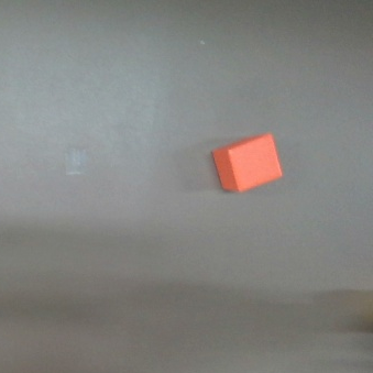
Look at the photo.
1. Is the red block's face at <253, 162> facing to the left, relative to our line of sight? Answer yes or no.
No.
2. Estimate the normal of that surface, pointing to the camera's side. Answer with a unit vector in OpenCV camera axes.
(0.32, 0.03, -0.95)
